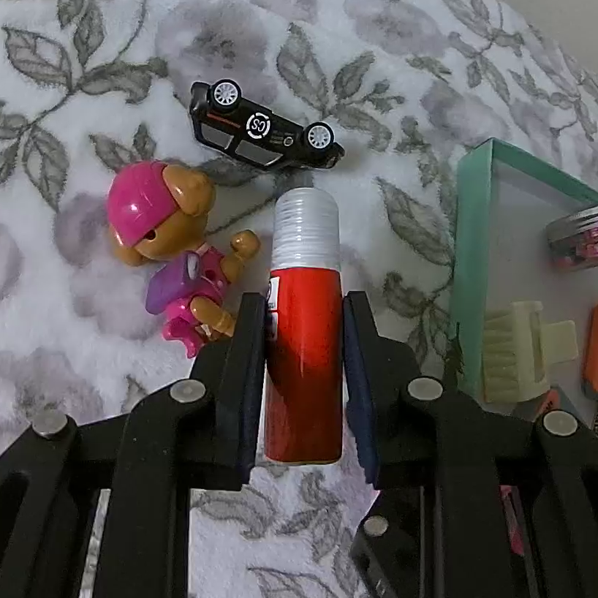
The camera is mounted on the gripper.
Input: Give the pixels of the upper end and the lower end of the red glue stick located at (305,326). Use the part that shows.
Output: (307,188) and (301,464)
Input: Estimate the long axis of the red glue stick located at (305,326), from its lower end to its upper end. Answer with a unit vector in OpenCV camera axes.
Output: [0.02, -0.99, 0.17]
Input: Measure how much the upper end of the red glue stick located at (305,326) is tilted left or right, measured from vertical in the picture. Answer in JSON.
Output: {"direction": "right", "degrees": 1}
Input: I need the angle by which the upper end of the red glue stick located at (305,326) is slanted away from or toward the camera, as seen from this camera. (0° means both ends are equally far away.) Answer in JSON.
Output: {"direction": "away", "degrees": 7}
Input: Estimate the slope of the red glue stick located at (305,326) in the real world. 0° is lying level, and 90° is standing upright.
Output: 1°
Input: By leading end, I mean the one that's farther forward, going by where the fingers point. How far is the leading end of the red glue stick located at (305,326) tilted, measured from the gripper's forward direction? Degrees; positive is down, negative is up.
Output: -51
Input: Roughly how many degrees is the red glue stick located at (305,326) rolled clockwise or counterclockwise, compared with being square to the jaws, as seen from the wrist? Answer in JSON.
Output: {"direction": "clockwise", "degrees": 2}
